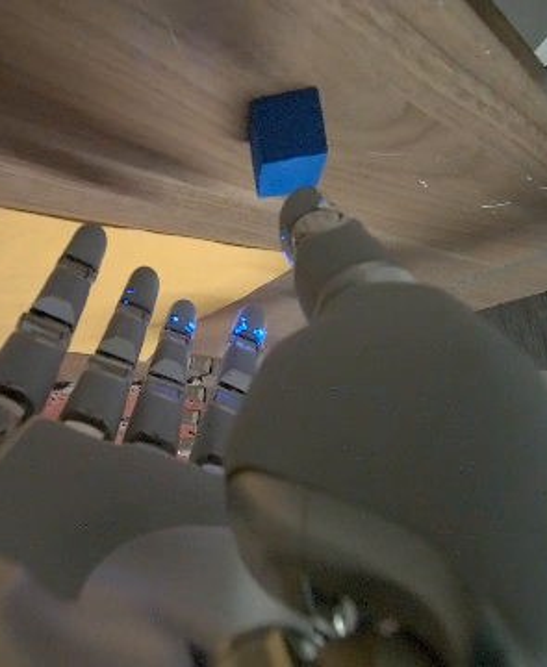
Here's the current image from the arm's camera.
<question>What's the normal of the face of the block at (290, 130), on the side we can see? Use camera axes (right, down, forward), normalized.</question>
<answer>x=0.02, y=-0.06, z=-1.00</answer>
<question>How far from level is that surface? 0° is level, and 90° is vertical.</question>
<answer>82 deg</answer>
